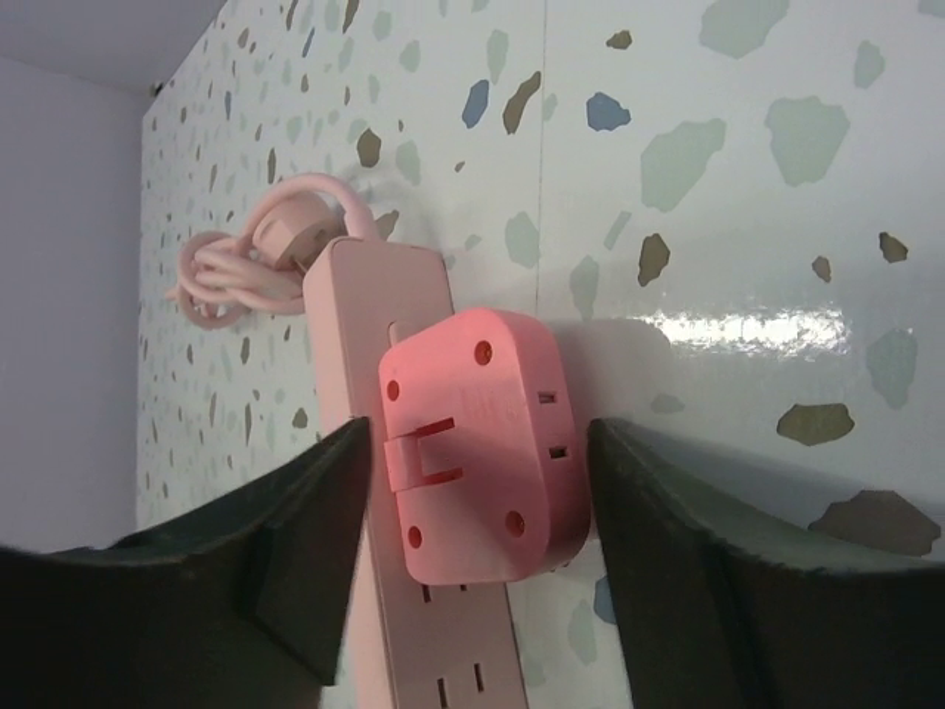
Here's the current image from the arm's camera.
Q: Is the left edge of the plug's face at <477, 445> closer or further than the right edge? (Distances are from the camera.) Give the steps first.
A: Normal (right, down, forward): [-0.71, -0.03, -0.70]
Result: further
